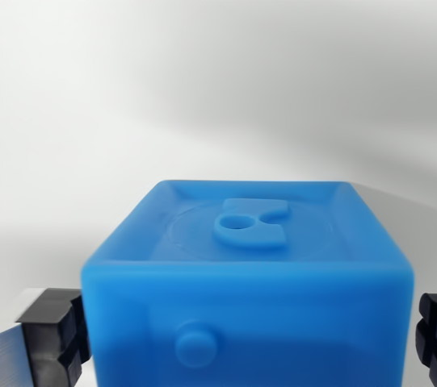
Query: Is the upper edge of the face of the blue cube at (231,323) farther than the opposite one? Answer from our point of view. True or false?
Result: false
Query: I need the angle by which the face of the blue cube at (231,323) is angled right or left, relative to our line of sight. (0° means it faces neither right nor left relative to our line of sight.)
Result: 2° left
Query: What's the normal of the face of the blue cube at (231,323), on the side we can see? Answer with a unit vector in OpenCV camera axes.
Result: (-0.07, 0.30, -0.95)
